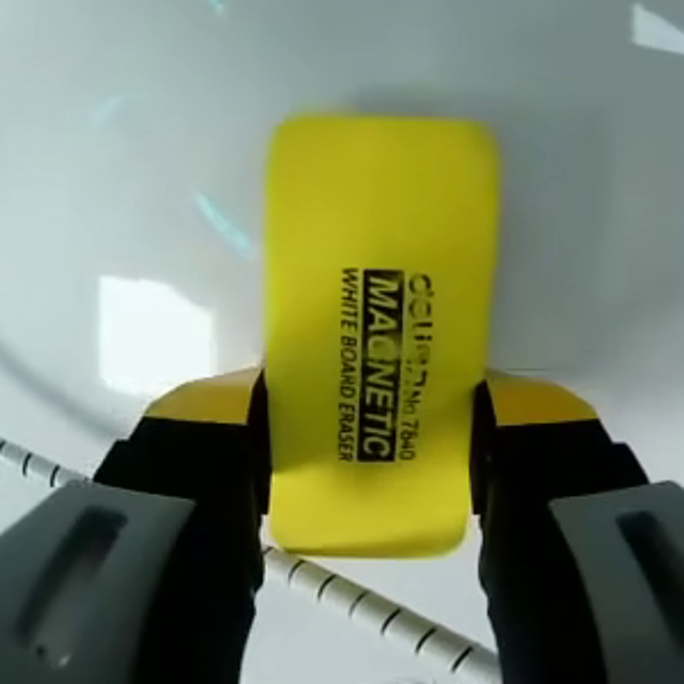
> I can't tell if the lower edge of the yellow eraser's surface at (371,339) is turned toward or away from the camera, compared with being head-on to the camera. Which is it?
away
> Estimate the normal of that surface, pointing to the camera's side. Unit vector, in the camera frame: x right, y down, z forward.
[-0.03, 0.26, -0.96]
